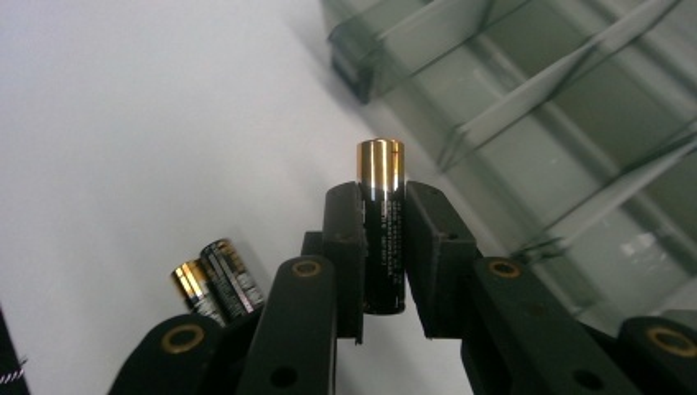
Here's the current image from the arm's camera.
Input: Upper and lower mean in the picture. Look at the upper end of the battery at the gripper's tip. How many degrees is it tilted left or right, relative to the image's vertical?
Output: 0 degrees
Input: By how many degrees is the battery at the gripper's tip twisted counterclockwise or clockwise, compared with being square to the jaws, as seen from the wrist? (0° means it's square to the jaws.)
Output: 0 degrees
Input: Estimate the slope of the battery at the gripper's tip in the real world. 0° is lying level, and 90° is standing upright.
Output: 10 degrees
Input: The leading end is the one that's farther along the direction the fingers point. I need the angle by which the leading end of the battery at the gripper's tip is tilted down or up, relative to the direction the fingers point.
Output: 66 degrees up
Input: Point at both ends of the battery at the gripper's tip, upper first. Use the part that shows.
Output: (384,138) and (385,313)
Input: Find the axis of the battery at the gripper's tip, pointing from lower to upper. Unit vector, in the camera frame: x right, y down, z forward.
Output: x=0.01, y=-0.99, z=0.11
